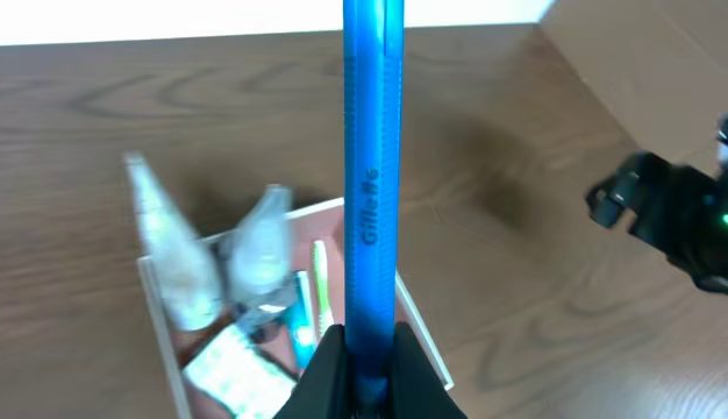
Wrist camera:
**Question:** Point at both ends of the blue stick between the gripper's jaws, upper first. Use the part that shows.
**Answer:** <374, 0> and <369, 406>

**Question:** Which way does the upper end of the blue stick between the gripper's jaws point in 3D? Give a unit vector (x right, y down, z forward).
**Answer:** x=0.01, y=-0.97, z=-0.25

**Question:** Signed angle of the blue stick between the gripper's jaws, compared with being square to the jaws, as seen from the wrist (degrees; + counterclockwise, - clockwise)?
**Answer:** 0

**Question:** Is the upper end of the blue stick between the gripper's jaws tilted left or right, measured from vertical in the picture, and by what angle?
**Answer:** 1 degree right.

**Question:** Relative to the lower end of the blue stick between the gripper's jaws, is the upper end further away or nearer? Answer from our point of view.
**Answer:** Nearer.

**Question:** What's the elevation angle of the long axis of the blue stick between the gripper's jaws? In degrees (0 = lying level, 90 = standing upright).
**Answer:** 42 degrees.

